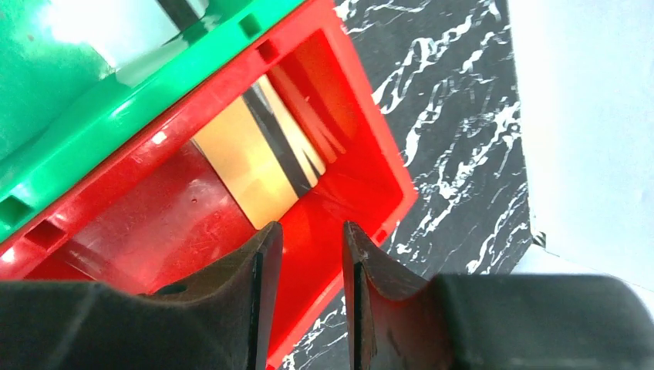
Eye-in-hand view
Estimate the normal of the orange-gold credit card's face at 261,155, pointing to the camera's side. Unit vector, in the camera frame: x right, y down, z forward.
x=0.56, y=0.27, z=-0.78
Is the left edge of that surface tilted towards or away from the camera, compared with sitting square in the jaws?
Towards.
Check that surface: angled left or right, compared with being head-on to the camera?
Right.
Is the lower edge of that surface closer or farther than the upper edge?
Farther.
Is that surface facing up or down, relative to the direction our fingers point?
Up.
